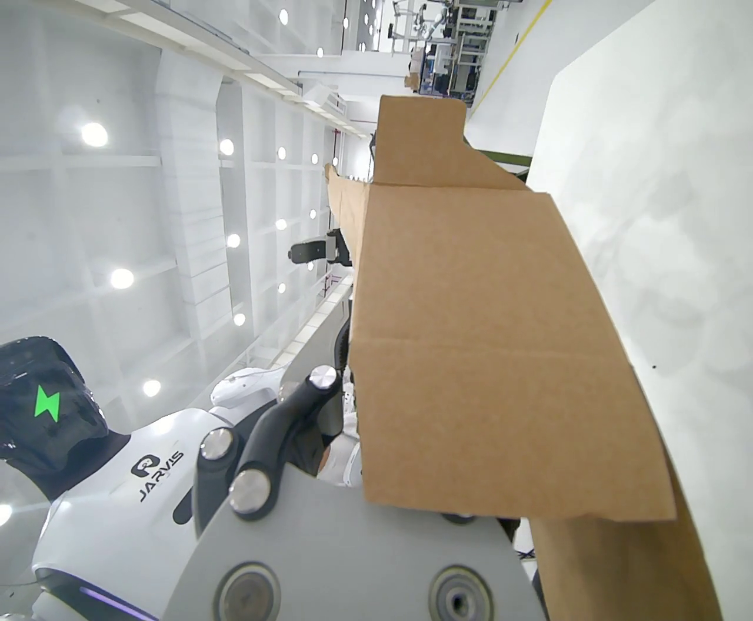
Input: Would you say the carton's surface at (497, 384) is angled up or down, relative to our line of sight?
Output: up
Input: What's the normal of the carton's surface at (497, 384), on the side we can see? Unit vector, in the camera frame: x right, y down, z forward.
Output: x=0.03, y=-0.55, z=-0.84
